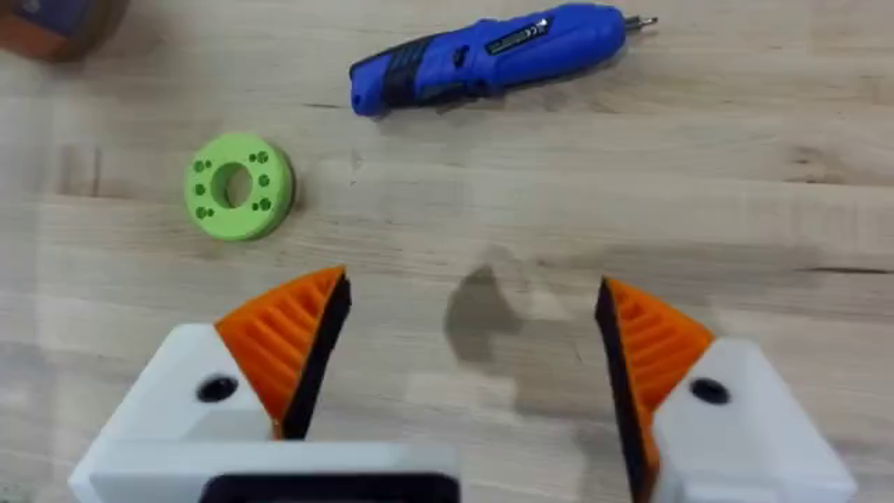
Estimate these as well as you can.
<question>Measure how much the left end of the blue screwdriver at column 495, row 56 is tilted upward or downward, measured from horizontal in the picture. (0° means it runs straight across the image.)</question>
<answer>13 degrees down</answer>
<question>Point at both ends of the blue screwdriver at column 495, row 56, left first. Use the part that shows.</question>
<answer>column 347, row 89 and column 657, row 20</answer>
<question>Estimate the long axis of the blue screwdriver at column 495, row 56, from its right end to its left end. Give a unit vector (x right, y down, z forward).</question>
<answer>(-0.96, 0.14, 0.22)</answer>
